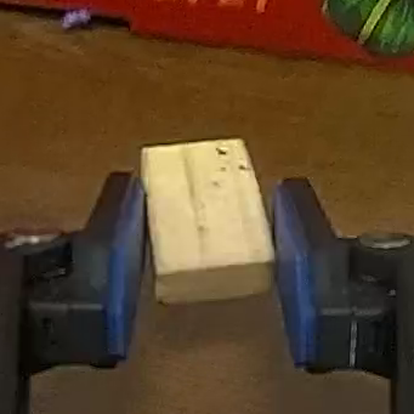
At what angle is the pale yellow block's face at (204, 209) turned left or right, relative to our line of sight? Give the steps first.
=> Normal (right, down, forward): [-0.04, -0.76, -0.64]
Result: 4° left
